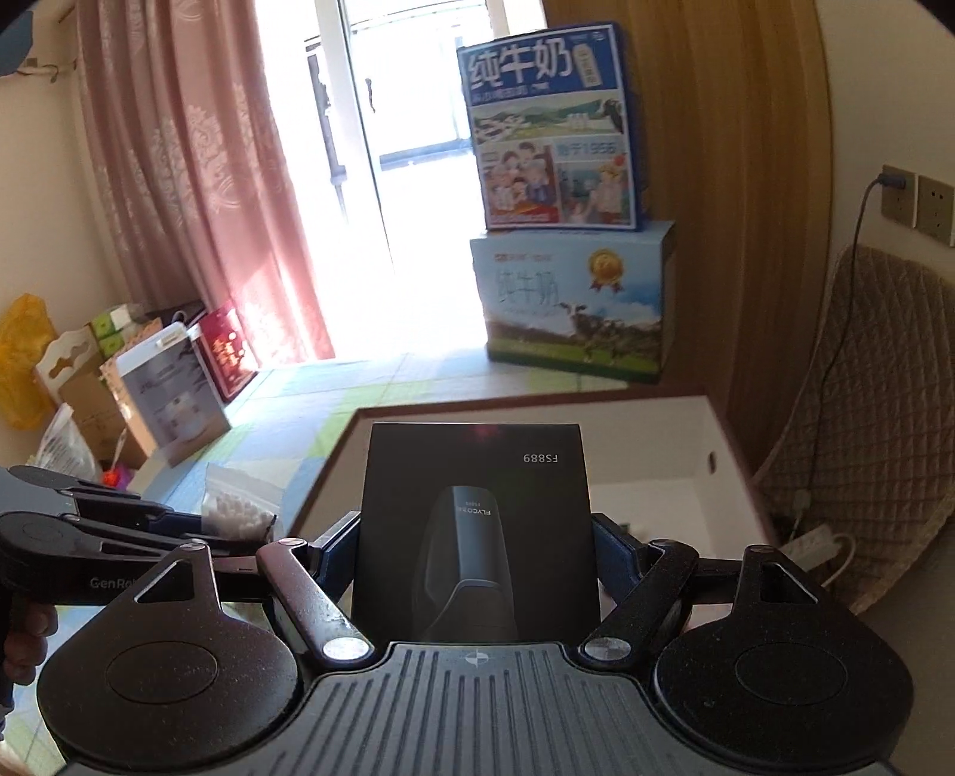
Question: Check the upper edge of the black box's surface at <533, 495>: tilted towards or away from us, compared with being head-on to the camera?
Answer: Away

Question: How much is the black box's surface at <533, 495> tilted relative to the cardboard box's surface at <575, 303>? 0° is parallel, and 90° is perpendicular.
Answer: 77 degrees

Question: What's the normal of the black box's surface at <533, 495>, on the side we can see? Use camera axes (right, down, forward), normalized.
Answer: (0.01, -0.61, -0.79)

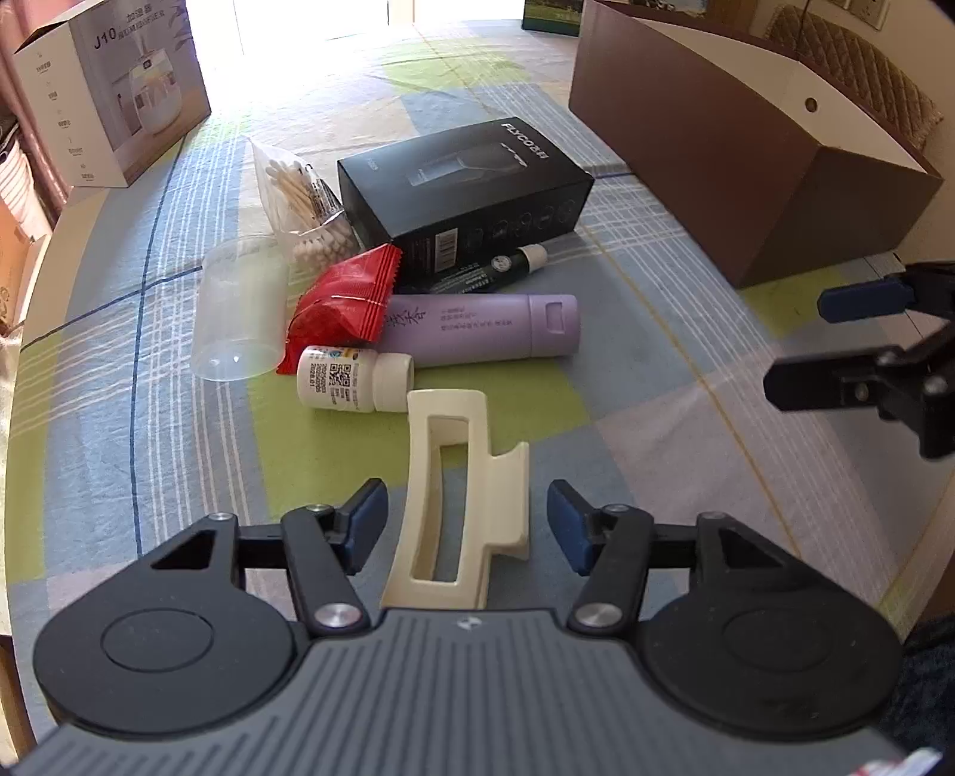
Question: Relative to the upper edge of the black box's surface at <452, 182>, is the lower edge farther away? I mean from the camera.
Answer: No

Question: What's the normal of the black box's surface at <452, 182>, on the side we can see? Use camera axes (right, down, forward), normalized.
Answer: (0.10, -0.42, -0.90)

